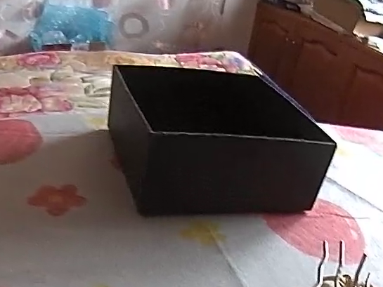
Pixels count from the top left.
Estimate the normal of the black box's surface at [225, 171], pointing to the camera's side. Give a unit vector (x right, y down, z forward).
[0.30, 0.47, -0.83]

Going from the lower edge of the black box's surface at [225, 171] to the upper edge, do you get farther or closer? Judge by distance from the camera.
closer

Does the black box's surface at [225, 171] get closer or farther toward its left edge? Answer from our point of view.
closer

